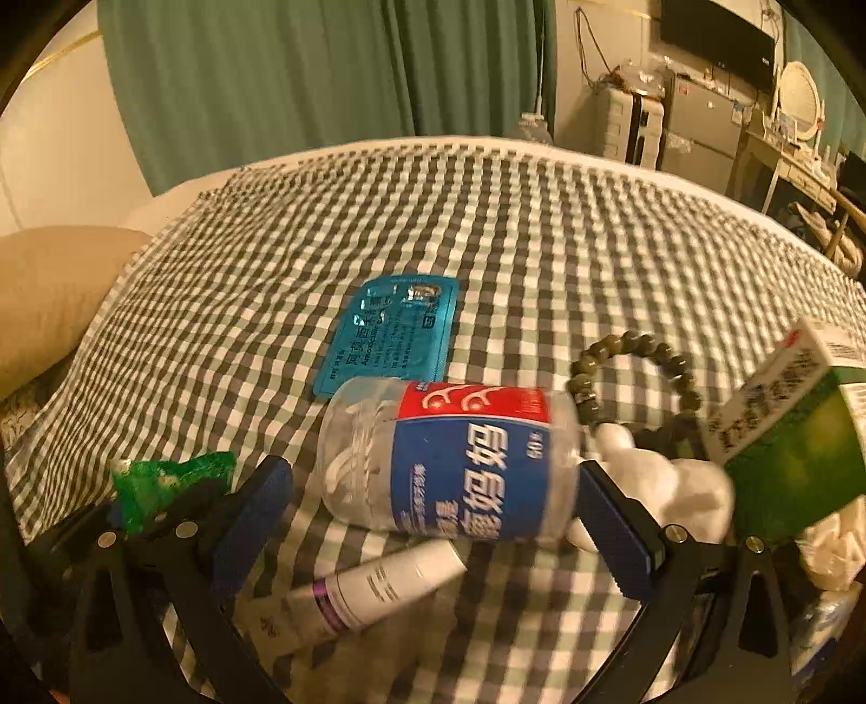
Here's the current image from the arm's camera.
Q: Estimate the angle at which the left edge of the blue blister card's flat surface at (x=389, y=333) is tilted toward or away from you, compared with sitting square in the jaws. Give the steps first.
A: Normal (right, down, forward): [-0.12, -0.60, -0.79]
Line between the fingertips: [1.00, 0.00, 0.00]
Result: away from me by 7°
